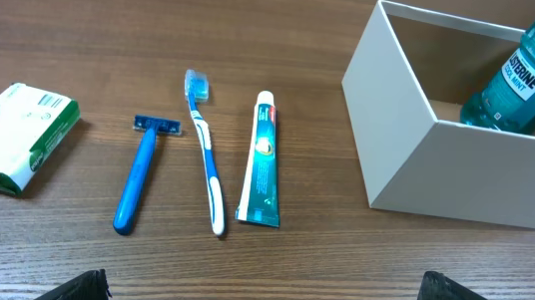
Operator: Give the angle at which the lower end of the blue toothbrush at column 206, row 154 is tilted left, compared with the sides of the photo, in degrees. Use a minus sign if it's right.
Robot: -11
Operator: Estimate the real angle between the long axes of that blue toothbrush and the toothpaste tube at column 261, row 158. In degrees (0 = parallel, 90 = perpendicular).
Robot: 18°
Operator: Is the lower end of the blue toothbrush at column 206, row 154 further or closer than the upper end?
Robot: closer
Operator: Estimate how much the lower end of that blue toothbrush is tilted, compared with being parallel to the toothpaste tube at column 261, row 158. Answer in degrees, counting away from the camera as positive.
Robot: -8
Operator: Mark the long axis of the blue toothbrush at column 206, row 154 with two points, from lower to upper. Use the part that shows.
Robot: column 223, row 235 and column 190, row 70
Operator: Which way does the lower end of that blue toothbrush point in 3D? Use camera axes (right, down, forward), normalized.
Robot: (0.26, 0.73, -0.63)
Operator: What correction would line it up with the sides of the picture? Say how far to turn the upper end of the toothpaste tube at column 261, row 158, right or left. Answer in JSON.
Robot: {"turn": "left", "degrees": 3}
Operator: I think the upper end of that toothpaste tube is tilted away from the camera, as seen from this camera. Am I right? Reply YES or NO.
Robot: YES
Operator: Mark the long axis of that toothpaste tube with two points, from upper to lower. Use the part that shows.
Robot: column 265, row 91 and column 258, row 225
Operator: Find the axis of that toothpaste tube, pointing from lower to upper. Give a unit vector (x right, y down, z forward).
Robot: (0.04, -0.81, 0.58)
